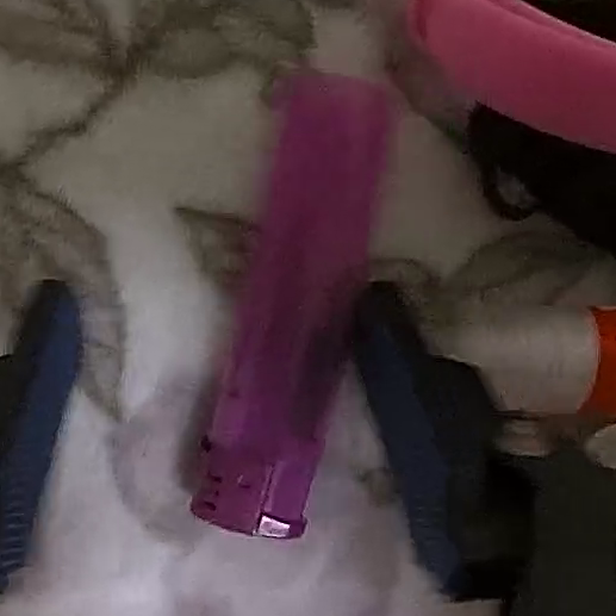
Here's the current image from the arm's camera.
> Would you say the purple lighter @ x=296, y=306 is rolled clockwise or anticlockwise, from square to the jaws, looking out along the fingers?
Clockwise.
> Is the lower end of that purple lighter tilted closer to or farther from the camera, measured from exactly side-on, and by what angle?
4° closer.
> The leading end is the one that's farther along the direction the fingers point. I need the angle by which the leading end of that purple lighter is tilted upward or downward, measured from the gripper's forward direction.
57° up.
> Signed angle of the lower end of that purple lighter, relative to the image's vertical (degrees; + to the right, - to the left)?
-12
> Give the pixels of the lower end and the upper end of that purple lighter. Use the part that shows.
x=244, y=533 and x=341, y=76
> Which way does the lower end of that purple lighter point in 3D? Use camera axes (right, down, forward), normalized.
[-0.20, 0.98, -0.07]
